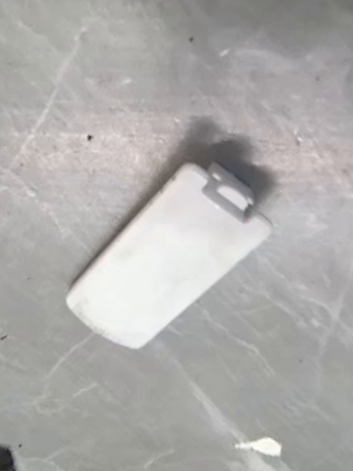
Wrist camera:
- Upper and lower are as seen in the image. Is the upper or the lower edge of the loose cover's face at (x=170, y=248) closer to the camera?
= The upper edge.
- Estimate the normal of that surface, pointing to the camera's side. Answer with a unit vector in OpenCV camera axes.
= [-0.22, 0.66, -0.71]
